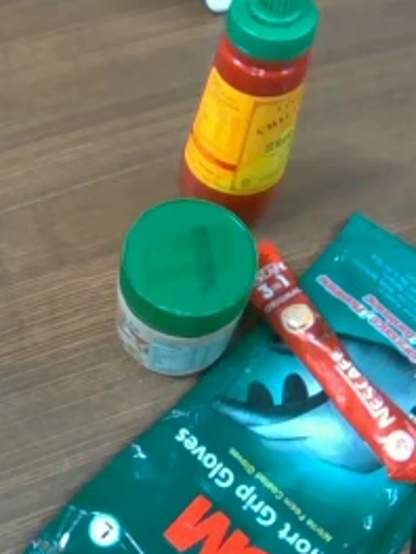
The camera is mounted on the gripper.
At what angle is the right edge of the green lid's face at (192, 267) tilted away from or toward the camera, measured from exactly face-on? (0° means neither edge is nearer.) 6 degrees away from the camera
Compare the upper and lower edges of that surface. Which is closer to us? the lower edge
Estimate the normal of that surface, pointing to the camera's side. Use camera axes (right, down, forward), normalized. x=0.12, y=-0.45, z=-0.89
